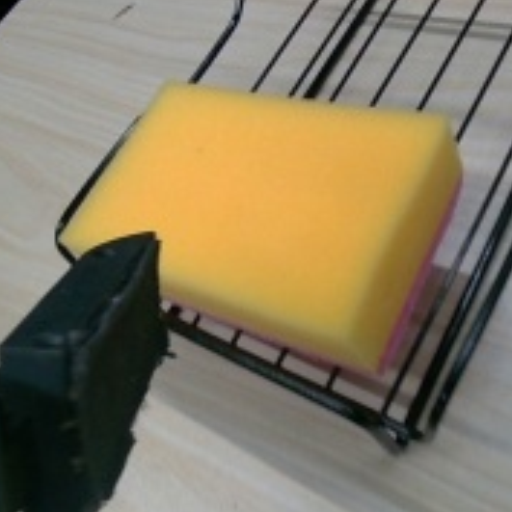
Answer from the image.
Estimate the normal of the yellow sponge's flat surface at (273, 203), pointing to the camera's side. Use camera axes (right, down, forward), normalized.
[-0.41, -0.44, -0.80]
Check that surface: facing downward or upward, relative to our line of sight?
upward
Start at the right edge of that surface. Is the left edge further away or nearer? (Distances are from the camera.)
further away
